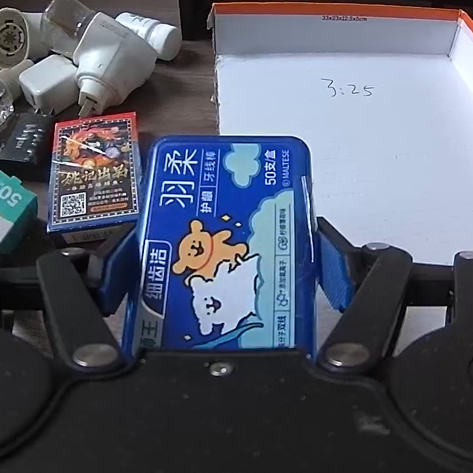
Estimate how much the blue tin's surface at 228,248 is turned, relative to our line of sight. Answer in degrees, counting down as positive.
-19

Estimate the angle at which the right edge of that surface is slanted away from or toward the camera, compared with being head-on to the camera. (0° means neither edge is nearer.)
3 deg toward.

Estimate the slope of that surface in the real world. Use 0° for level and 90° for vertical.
10 deg.

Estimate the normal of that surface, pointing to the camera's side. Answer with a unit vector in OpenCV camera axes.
[-0.03, -0.35, -0.94]

